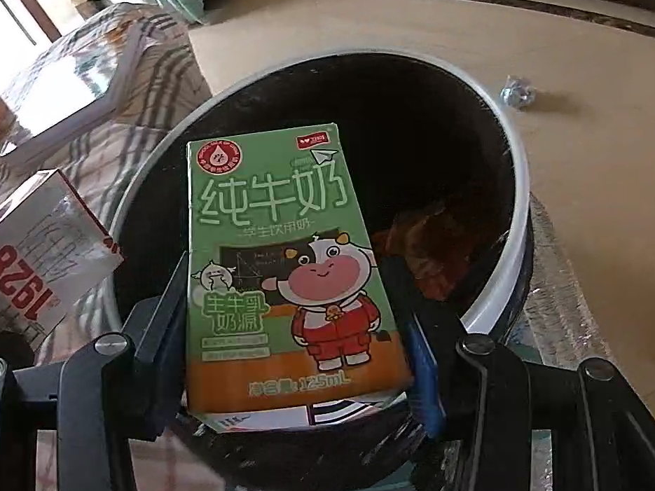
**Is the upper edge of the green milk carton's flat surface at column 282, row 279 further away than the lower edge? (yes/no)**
yes

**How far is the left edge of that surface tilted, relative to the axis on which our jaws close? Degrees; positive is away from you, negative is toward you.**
2

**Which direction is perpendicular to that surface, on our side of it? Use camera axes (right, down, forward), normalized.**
(0.03, -0.54, -0.84)

